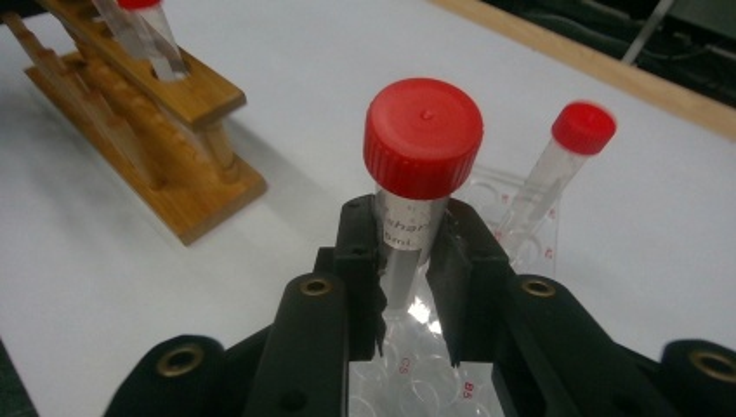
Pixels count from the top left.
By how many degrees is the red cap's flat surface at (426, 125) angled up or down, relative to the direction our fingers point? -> up by 43 deg
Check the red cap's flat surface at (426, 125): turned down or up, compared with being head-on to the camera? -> up
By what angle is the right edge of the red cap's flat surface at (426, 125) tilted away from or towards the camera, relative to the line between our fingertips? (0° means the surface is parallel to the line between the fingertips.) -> away by 1 deg
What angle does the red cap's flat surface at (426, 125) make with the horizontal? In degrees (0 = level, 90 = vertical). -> 12 deg
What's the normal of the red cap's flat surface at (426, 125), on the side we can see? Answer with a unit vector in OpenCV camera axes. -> [0.03, -0.43, -0.90]
